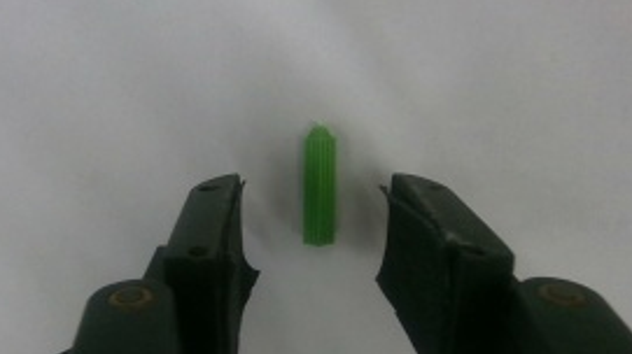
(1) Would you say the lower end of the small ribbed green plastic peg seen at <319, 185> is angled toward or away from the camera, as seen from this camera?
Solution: Away from the camera
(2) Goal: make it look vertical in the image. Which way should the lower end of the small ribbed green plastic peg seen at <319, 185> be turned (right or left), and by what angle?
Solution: Turn it 1° right
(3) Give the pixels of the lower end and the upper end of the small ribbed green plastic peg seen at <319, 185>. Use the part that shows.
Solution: <318, 245> and <320, 124>
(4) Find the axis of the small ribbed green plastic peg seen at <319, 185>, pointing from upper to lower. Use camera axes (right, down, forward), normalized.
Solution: (-0.01, 0.99, 0.15)
